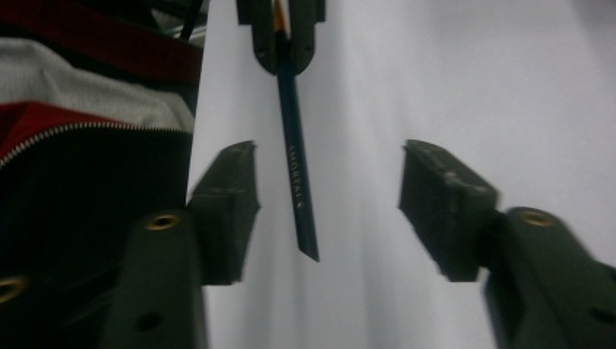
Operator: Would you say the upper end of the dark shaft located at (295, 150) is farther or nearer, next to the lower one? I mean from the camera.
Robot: Farther.
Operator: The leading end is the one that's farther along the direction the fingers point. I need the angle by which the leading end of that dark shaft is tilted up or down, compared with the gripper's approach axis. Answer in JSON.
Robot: {"direction": "up", "degrees": 37}
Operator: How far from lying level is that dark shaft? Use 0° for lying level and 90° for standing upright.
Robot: 10°.
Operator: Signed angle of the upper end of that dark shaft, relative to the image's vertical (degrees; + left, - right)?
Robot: 7
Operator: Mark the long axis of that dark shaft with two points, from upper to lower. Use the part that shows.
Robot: (280, 32) and (309, 262)
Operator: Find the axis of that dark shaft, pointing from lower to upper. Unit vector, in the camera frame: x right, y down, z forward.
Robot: [-0.12, -0.82, 0.56]
